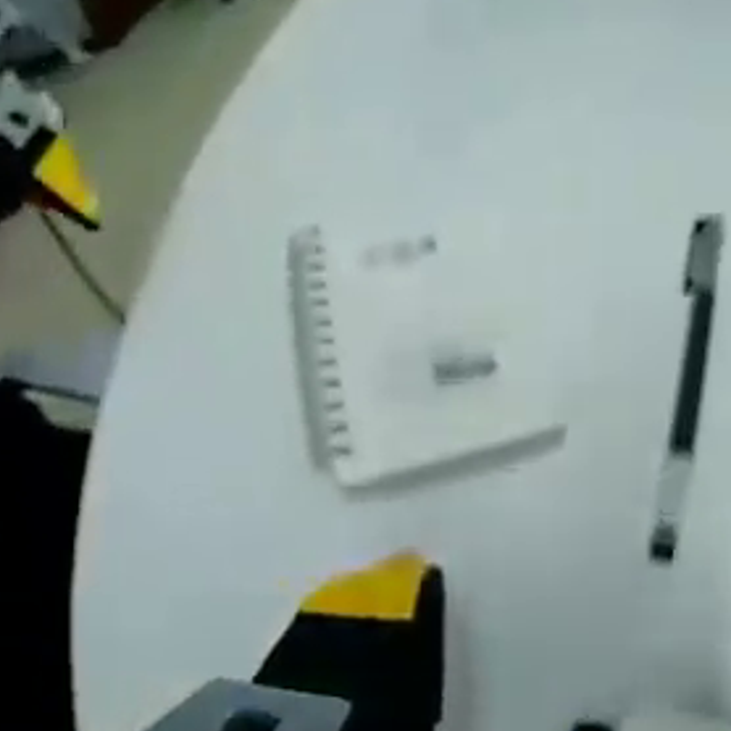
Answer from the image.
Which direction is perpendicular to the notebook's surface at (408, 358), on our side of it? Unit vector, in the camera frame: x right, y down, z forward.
x=-0.24, y=-0.38, z=-0.89
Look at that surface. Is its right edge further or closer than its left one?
closer
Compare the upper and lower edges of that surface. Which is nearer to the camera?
lower
